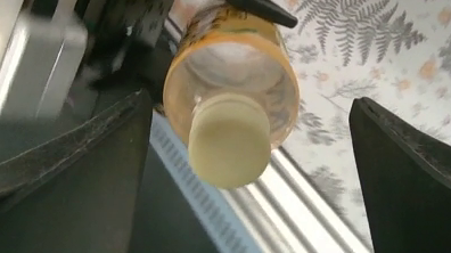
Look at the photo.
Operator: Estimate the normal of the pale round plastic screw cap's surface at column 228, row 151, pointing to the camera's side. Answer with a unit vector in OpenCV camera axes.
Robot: (0.02, 0.34, -0.94)
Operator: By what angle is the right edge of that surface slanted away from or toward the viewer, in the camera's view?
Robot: 2° away from the viewer.
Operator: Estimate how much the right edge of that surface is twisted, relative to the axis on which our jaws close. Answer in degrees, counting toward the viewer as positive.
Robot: -5
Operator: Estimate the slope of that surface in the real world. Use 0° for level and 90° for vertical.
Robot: 46°.
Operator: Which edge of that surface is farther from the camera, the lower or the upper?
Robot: The lower edge.
